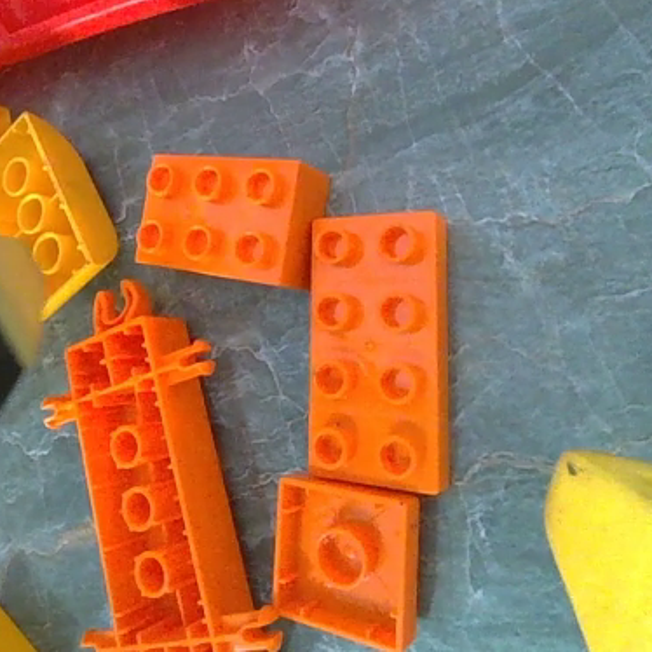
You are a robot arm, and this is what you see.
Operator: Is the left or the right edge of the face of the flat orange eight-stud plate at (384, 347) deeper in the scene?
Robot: left
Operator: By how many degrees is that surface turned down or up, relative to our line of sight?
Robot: 2 degrees up
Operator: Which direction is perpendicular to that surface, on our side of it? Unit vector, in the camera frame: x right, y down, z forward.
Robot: x=-0.39, y=-0.06, z=-0.92
